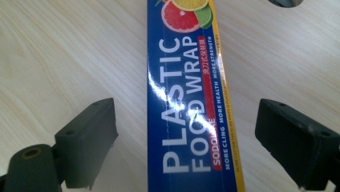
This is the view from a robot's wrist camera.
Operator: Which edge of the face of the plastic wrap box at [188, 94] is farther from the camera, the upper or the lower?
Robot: The upper edge
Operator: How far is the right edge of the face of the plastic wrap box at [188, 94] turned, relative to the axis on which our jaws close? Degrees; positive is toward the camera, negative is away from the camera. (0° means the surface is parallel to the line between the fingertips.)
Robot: 1
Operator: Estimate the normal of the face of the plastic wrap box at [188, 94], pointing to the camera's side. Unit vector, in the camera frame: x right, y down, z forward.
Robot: (0.00, -0.35, -0.94)
